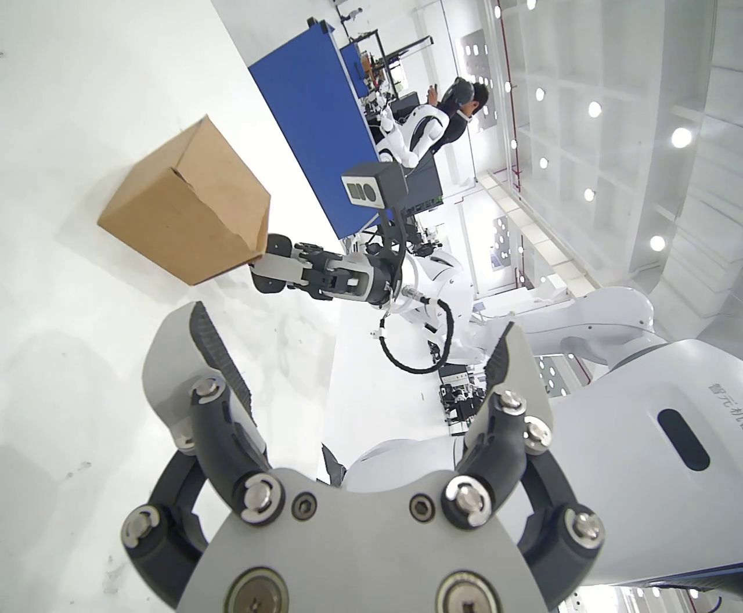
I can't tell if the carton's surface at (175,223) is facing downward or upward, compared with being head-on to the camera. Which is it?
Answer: downward
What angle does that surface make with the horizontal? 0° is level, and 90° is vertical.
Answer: 89°
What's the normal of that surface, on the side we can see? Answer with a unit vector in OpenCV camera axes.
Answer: x=0.11, y=0.81, z=-0.58
